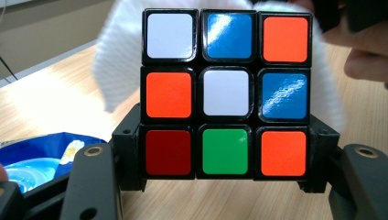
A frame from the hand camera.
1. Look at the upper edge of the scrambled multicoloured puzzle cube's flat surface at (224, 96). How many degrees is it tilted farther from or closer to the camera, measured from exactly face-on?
Closer to the camera by 4°
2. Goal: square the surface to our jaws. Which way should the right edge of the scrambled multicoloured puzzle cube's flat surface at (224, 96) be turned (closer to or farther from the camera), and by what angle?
Turn it farther from the camera by 3°
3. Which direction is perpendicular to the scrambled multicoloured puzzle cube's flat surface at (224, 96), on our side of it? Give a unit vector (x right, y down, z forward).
(-0.06, 0.14, -0.99)
